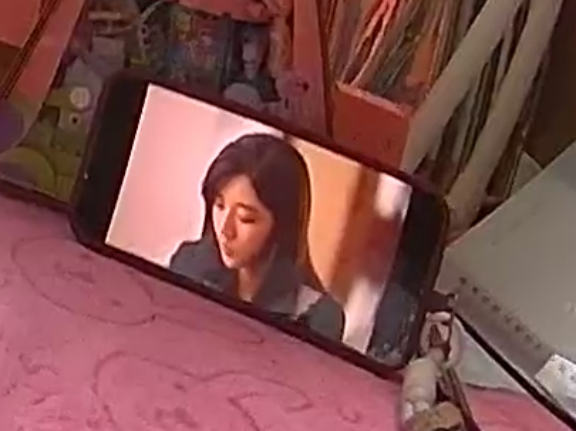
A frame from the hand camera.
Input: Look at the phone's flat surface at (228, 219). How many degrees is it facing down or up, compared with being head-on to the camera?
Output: up by 7 deg
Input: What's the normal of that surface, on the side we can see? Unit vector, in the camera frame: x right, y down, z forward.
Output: [0.02, -0.13, -0.99]
